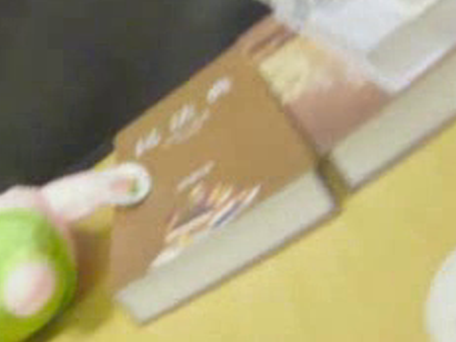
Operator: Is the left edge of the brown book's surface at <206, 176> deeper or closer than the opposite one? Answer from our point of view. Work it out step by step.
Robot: Normal (right, down, forward): (-0.54, -0.70, -0.47)
Result: deeper
